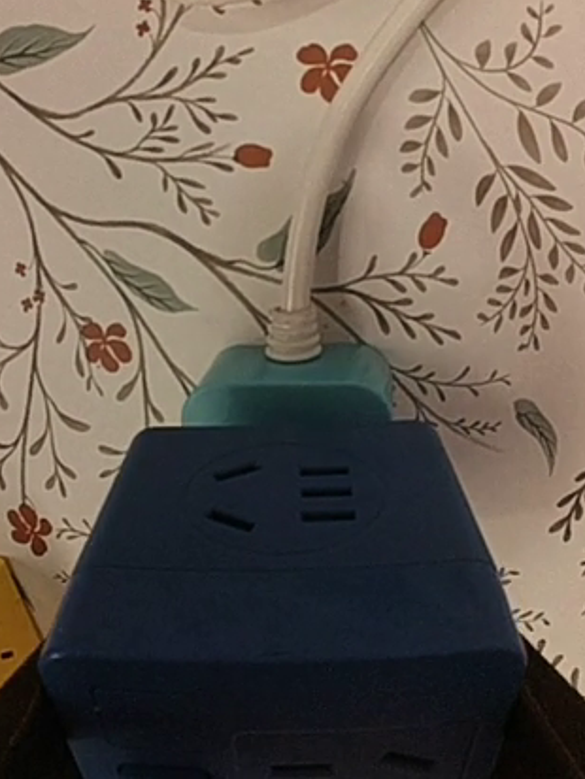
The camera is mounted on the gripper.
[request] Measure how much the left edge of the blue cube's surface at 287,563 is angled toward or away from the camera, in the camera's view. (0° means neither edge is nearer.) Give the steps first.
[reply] Normal (right, down, forward): [-0.02, -0.90, -0.44]
Result: away by 2 degrees
